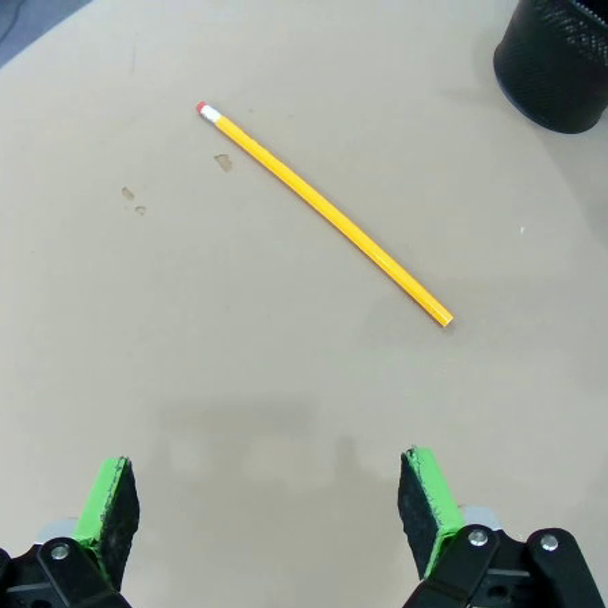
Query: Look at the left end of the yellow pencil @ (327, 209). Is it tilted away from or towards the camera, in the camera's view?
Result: Away
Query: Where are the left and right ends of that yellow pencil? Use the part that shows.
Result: (198, 104) and (449, 322)
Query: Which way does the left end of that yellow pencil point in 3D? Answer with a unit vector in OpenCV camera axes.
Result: x=-0.71, y=-0.68, z=0.16
